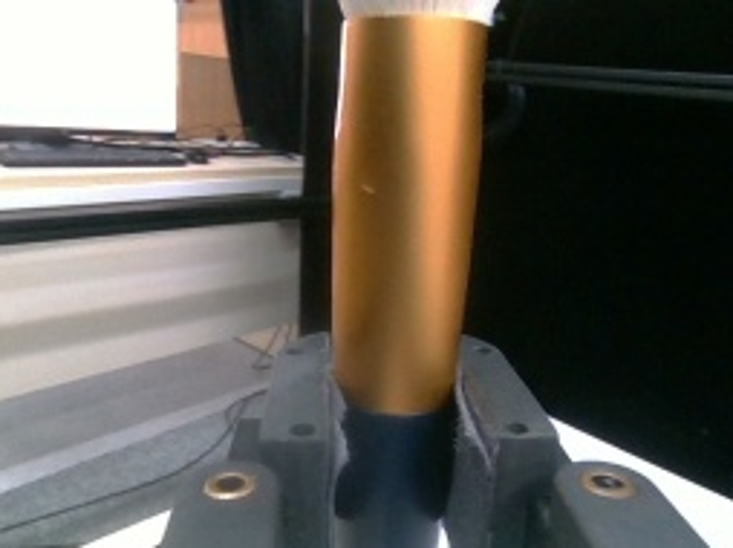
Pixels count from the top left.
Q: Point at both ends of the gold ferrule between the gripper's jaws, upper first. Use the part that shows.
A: column 420, row 16 and column 388, row 413
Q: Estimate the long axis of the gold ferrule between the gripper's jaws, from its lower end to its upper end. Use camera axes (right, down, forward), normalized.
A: [0.06, -0.98, -0.17]
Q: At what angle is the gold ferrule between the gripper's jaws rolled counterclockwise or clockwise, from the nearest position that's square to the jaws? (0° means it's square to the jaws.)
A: Clockwise by 3°
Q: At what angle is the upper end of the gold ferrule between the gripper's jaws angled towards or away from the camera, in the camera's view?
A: Towards by 6°
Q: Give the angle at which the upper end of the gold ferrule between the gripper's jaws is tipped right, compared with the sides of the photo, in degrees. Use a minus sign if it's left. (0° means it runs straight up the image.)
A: 5
